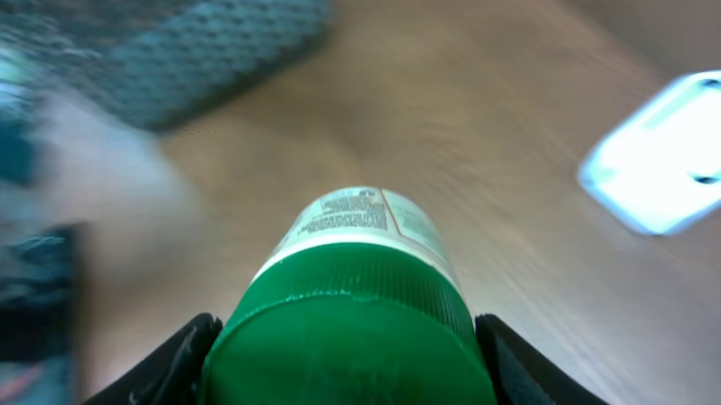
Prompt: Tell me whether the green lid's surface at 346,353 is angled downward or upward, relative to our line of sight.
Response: downward

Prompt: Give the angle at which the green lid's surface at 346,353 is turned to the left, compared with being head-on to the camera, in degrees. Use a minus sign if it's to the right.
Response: 6

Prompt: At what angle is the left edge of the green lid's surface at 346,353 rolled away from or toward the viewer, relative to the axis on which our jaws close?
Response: away from the viewer by 3°

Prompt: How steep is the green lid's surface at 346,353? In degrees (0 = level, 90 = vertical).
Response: 41°

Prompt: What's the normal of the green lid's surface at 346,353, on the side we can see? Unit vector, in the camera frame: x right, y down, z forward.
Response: (-0.05, 0.21, -0.98)

